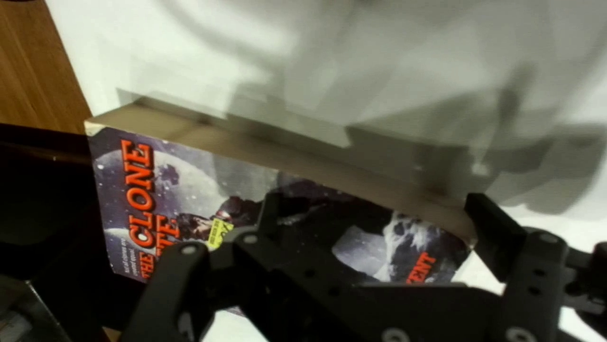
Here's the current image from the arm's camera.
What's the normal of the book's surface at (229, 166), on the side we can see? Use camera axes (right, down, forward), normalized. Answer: [-0.17, 0.49, -0.86]
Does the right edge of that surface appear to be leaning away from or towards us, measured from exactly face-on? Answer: Towards.
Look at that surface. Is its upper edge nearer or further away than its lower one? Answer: Nearer.
